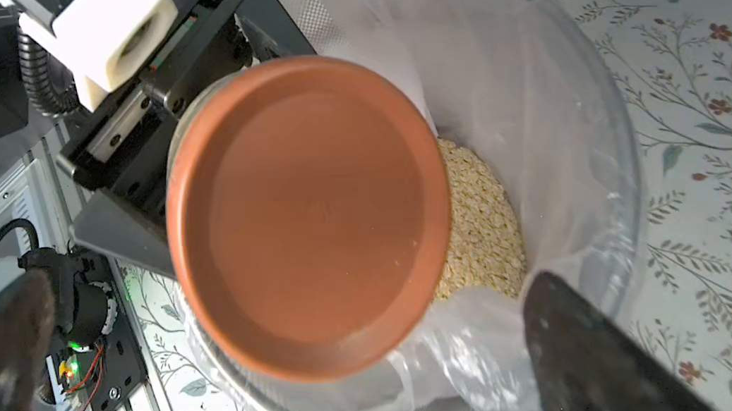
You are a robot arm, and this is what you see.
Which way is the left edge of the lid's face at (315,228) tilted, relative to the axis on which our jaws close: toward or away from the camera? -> Toward the camera.
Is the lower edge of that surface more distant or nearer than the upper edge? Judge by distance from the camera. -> More distant.
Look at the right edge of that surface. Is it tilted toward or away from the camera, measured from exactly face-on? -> Away from the camera.
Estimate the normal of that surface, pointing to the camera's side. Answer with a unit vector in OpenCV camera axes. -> [0.29, 0.26, -0.92]
